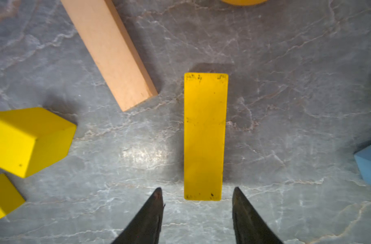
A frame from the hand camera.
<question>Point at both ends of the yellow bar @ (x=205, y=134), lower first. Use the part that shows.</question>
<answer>(x=202, y=200) and (x=208, y=73)</answer>
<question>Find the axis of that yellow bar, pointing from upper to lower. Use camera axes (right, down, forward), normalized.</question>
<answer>[-0.03, 0.98, 0.18]</answer>
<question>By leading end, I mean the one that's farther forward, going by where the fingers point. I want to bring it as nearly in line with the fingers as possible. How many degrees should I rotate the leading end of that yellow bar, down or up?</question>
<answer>turn it 73° down</answer>
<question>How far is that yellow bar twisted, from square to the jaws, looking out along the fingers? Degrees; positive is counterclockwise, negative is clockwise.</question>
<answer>-2</answer>
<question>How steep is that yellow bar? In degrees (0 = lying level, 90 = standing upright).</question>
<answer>2°</answer>
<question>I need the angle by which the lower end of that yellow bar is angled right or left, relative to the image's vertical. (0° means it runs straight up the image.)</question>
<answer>3° left</answer>
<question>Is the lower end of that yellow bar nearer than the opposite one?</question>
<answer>no</answer>
